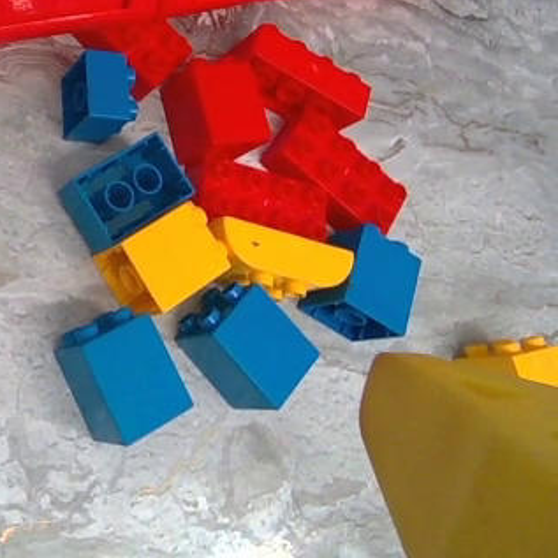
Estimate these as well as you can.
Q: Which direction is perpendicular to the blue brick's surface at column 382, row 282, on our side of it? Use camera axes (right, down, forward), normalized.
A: (0.58, -0.17, -0.80)
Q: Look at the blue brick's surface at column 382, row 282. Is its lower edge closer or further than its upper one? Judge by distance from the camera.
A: Closer.
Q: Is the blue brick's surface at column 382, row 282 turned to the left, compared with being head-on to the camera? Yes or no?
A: No.
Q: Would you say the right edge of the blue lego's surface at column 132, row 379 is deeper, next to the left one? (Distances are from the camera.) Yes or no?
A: Yes.
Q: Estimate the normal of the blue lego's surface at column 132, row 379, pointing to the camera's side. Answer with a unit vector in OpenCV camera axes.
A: (0.55, -0.17, -0.82)
